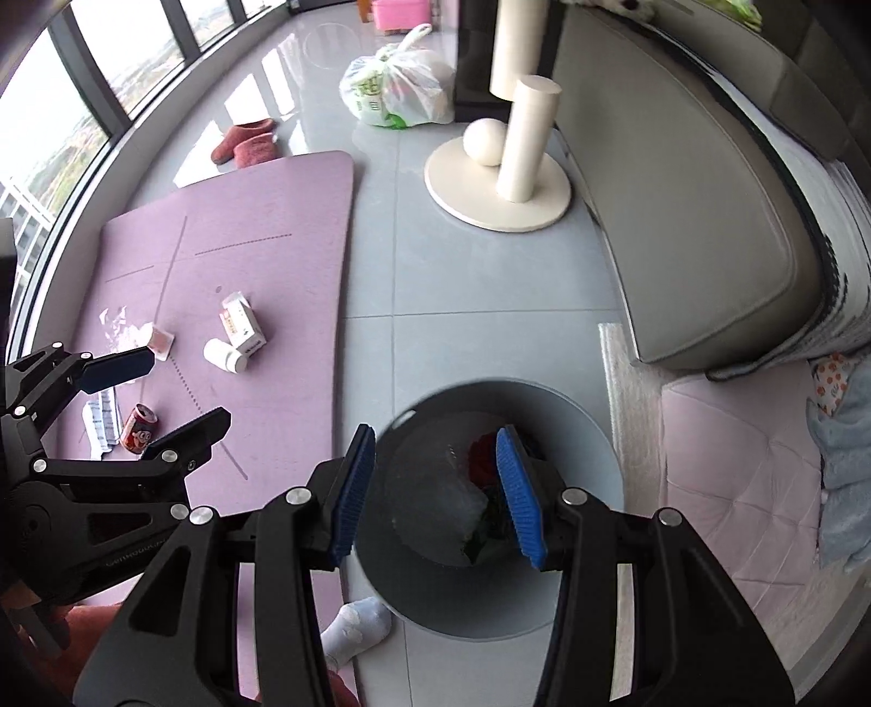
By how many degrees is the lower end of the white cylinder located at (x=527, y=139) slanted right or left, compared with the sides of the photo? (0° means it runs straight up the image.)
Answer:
Left by 14 deg.
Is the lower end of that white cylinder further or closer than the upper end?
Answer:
Further.
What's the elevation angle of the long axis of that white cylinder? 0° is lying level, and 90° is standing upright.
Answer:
87 deg.
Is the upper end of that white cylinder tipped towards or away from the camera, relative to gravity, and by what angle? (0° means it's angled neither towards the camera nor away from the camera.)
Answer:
Towards by 3 deg.
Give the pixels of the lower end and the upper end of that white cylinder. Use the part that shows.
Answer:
(x=511, y=201) and (x=542, y=77)
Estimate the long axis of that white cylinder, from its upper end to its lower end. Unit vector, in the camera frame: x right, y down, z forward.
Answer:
x=0.01, y=0.28, z=0.96
